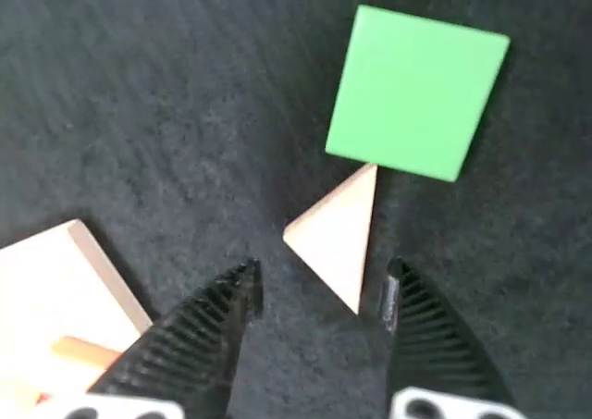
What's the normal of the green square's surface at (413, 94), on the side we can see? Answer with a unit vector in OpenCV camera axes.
x=-0.11, y=0.36, z=-0.93
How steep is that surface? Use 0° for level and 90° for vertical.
4 degrees
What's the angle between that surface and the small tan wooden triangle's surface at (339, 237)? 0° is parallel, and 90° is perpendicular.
2 degrees
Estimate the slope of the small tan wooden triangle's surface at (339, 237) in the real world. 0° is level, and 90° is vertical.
2 degrees
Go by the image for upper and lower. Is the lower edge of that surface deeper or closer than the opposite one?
deeper
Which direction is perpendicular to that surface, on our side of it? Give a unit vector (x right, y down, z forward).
x=-0.10, y=0.39, z=-0.92
